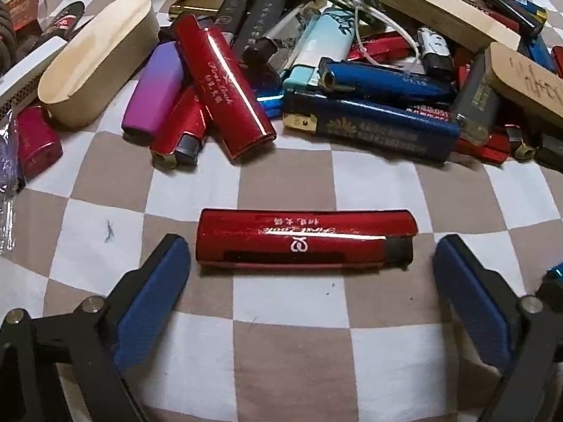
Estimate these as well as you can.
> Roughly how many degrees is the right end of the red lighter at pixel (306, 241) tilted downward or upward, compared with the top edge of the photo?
downward by 1°
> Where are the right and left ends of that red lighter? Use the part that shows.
(417, 239) and (195, 235)
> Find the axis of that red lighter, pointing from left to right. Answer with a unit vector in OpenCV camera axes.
(1.00, 0.03, 0.00)
